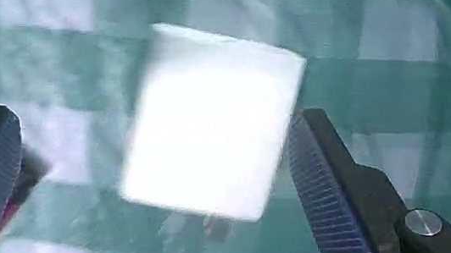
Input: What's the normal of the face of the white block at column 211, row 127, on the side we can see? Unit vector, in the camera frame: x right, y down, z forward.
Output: (0.12, 0.28, -0.95)
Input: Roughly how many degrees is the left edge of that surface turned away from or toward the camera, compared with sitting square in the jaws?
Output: Away by 1°.
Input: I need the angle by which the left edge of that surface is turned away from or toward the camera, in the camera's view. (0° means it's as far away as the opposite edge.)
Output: Toward by 5°.
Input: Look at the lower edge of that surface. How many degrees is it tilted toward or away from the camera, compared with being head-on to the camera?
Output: Away by 17°.
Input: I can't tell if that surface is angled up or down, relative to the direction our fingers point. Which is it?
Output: Up.
